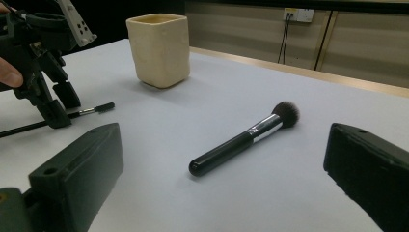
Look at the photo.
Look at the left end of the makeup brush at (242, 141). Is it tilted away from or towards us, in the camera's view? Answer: towards
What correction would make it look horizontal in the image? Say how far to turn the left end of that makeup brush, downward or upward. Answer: turn it up by 31°
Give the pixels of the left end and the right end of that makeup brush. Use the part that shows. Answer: (190, 172) and (297, 108)
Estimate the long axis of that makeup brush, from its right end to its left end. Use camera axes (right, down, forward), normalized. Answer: [-0.80, 0.37, -0.47]
